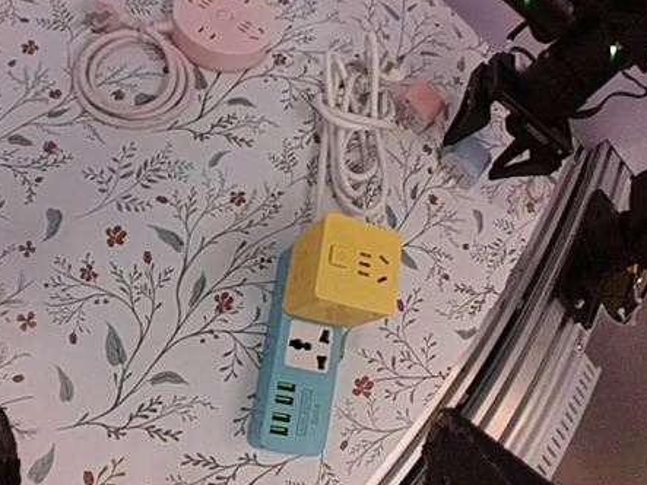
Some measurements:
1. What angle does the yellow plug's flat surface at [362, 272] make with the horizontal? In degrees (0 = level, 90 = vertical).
2 deg
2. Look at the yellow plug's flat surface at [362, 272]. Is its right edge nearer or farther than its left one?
farther
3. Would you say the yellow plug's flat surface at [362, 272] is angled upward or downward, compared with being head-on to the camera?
up
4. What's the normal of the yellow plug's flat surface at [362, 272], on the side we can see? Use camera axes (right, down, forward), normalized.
[0.40, -0.30, -0.87]
